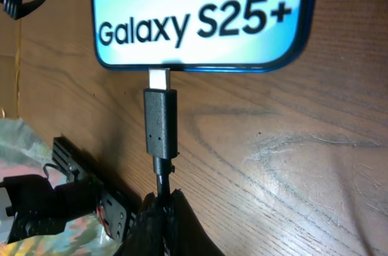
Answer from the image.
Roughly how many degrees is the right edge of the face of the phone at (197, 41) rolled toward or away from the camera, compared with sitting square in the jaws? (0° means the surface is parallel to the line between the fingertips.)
37 deg toward
